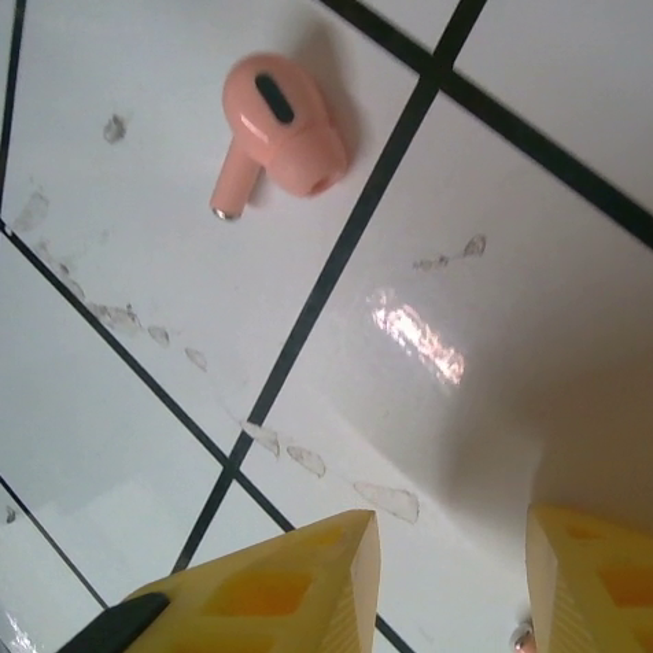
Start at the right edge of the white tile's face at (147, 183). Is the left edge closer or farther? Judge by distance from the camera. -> Farther
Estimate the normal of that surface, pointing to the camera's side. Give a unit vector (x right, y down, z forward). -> [-0.62, 0.25, -0.74]
